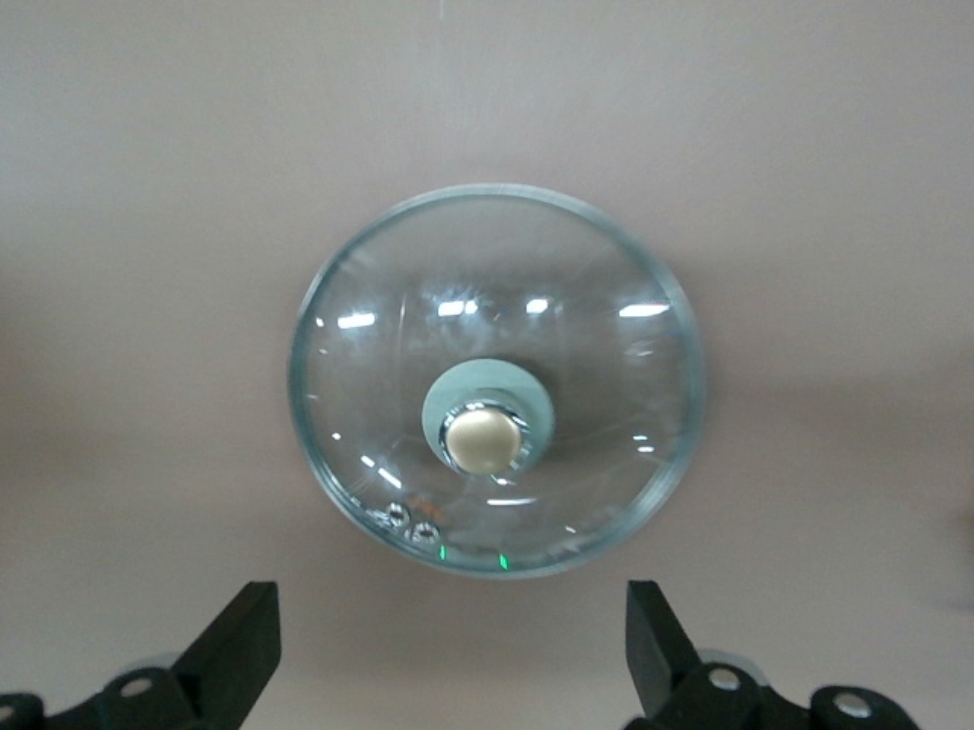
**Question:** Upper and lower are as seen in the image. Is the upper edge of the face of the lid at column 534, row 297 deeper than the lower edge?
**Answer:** no

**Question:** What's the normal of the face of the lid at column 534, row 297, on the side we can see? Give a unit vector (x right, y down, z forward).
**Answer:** (-0.05, 0.26, -0.96)

